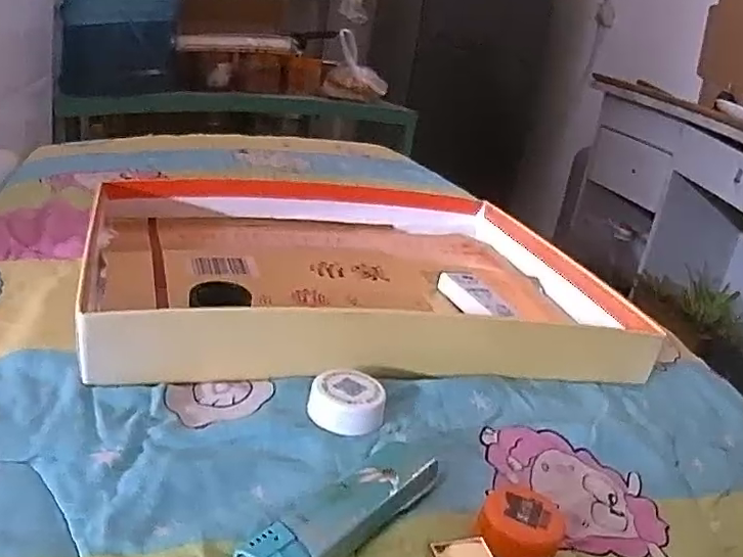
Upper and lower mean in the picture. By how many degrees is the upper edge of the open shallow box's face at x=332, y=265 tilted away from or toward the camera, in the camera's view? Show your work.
Normal (right, down, forward): (0.17, -0.93, -0.31)
Result: 72 degrees away.
